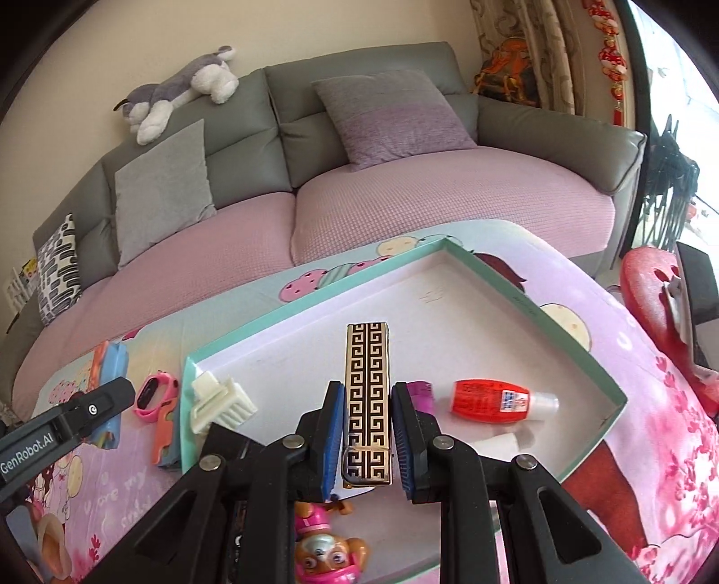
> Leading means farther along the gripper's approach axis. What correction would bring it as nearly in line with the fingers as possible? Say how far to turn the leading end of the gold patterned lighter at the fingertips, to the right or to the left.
turn it left by 1 degree
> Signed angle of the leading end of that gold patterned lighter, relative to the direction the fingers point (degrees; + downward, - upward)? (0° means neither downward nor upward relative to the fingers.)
-35
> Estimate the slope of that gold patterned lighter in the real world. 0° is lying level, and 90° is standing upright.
5 degrees
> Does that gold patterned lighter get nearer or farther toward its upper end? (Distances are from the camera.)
farther
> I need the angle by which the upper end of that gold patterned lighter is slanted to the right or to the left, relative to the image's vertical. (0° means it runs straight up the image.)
right by 1 degree
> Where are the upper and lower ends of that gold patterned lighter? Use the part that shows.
column 368, row 322 and column 366, row 488
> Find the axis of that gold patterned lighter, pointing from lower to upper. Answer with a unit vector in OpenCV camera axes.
(0.03, -0.70, 0.71)
